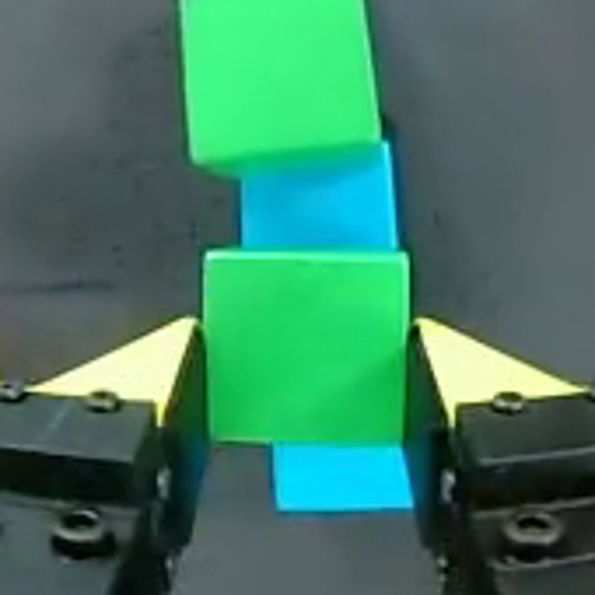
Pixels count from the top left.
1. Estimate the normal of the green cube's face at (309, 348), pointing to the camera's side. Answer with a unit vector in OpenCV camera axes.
[-0.09, 0.10, -0.99]
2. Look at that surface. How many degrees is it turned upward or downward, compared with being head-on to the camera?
down by 10°
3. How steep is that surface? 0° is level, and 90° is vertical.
3°
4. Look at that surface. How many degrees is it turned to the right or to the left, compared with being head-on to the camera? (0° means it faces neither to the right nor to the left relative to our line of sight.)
left by 4°
